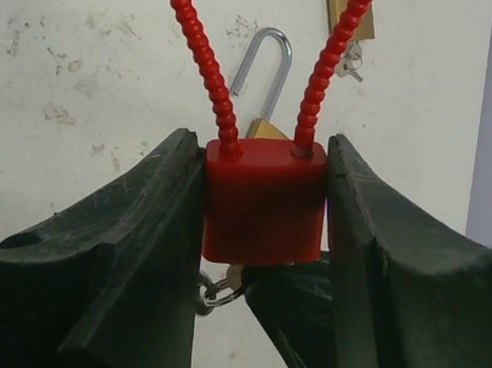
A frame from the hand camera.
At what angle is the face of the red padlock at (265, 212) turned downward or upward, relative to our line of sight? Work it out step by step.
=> Normal (right, down, forward): x=0.11, y=0.50, z=-0.86
Result: downward by 33 degrees
